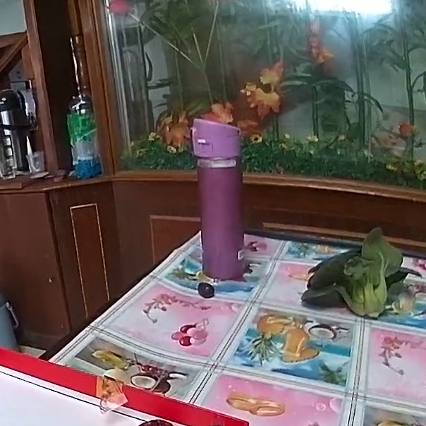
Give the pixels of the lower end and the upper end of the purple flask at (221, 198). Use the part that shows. (223, 280) and (214, 117)
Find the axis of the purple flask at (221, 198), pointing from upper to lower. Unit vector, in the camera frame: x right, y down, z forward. x=0.04, y=0.96, z=0.27
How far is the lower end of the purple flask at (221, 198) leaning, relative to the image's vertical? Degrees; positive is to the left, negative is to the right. -3
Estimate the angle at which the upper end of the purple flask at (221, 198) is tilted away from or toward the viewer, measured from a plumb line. 1° away from the viewer
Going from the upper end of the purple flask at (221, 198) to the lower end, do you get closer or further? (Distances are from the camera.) further
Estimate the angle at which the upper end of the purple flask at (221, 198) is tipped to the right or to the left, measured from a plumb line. 4° to the left
